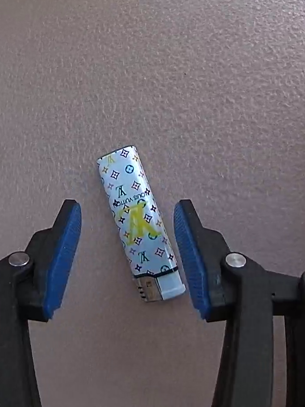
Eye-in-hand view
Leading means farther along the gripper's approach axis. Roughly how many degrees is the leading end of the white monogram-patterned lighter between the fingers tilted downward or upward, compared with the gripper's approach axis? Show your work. Ends: upper (114, 150); lower (165, 301)
Axis, lower to upper (right, down, forward): [-0.33, -0.94, 0.07]
Fingers: [-0.09, -0.48, 0.87]
Result: Up by 55 degrees
